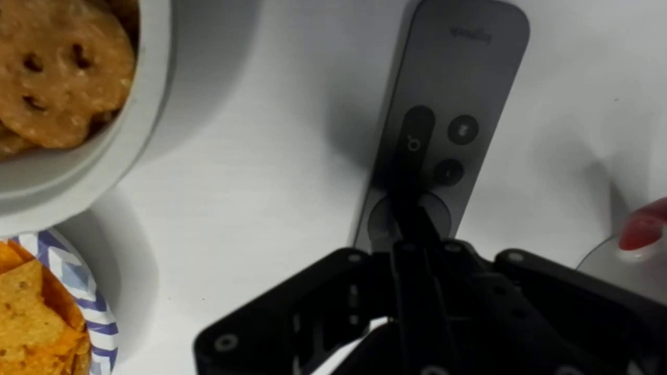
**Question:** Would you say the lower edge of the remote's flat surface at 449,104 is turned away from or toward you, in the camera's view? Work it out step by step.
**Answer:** Normal (right, down, forward): [0.02, 0.41, -0.91]
Result: Away.

